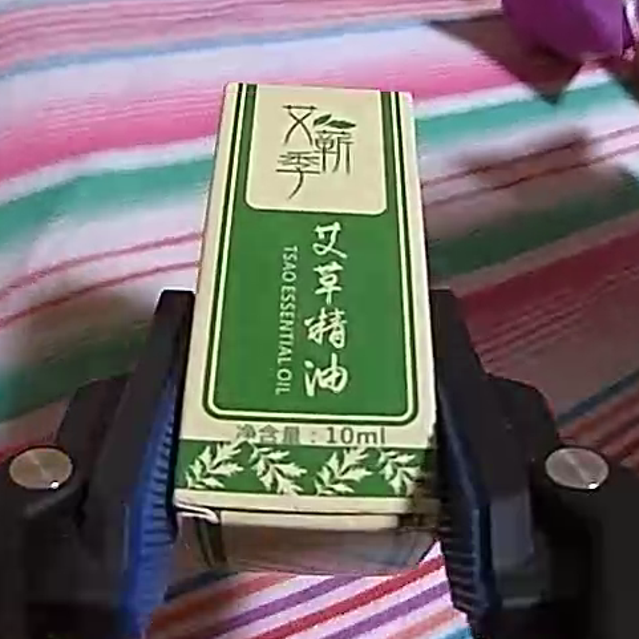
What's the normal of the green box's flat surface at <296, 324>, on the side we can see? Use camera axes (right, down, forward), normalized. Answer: x=0.06, y=-0.45, z=-0.89
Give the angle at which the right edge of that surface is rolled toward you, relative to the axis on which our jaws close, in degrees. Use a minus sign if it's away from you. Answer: -2
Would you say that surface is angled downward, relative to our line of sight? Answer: Nope
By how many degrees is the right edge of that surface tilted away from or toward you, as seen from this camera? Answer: 2 degrees away
